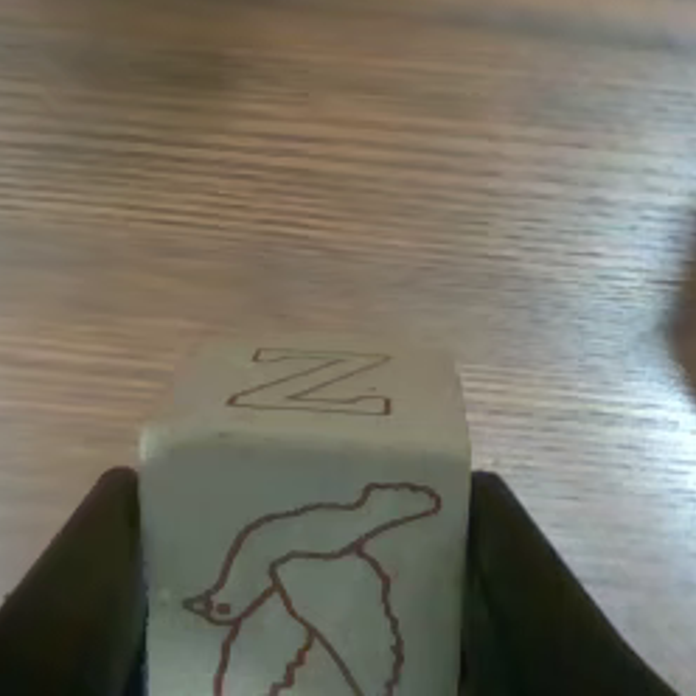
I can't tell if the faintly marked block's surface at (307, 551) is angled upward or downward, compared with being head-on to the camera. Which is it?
downward
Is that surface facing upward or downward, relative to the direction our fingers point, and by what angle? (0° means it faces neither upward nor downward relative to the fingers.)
upward by 19 degrees
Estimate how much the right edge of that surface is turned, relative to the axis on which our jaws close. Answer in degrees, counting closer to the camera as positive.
1
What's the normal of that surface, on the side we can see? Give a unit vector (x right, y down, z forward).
x=0.02, y=0.27, z=-0.96
